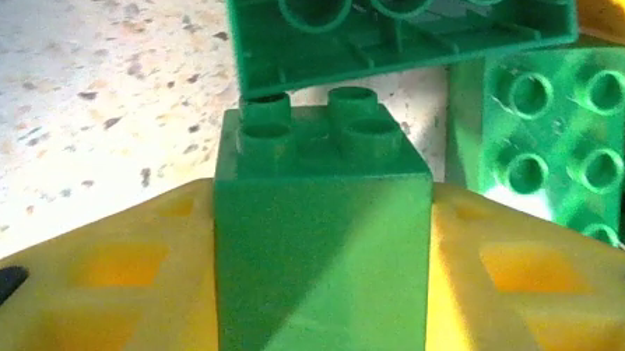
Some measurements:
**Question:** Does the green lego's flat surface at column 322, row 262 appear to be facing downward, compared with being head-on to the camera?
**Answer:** Yes.

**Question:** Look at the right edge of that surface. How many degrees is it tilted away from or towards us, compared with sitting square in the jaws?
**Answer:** 5 degrees away.

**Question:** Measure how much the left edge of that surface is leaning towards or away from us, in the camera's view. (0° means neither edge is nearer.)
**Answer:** 5 degrees towards.

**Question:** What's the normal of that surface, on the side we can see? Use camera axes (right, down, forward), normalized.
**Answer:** x=0.05, y=0.40, z=-0.92

